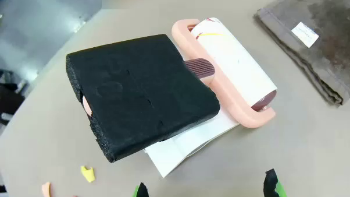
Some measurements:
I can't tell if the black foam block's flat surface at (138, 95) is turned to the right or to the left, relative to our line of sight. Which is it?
to the right
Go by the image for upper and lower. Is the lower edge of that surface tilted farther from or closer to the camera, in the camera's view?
closer to the camera
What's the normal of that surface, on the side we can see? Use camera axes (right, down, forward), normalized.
x=0.30, y=-0.54, z=-0.79
